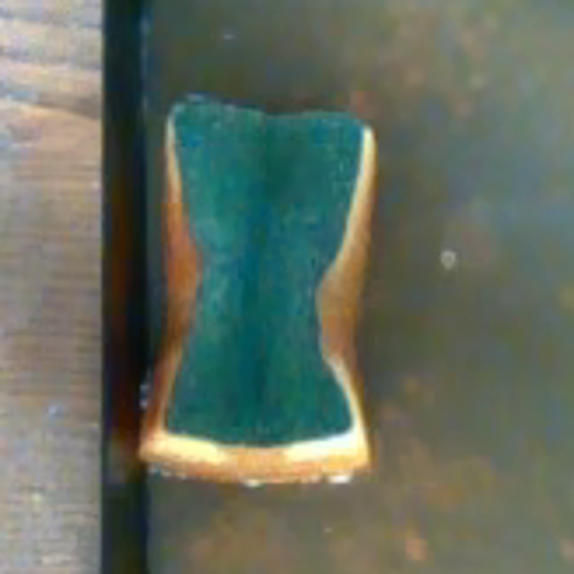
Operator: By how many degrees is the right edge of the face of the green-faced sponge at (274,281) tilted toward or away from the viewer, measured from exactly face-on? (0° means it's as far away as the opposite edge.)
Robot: 3 degrees away from the viewer
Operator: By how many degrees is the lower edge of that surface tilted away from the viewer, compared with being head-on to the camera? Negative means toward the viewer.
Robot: -21
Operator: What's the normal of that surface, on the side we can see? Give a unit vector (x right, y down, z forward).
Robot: (0.06, -0.36, -0.93)
